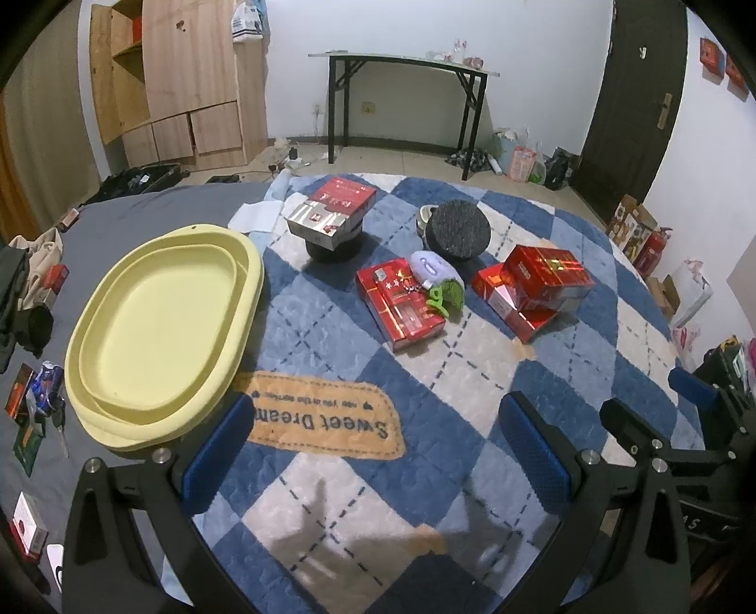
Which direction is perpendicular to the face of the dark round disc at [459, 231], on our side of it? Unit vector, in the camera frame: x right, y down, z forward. (0.08, -0.14, -0.99)
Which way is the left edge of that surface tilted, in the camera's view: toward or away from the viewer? Toward
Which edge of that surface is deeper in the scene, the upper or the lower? Upper
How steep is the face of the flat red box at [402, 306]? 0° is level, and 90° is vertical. 7 degrees
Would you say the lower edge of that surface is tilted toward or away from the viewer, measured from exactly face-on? Toward
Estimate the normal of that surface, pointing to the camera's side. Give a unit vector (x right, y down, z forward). (0.02, -0.51, -0.86)
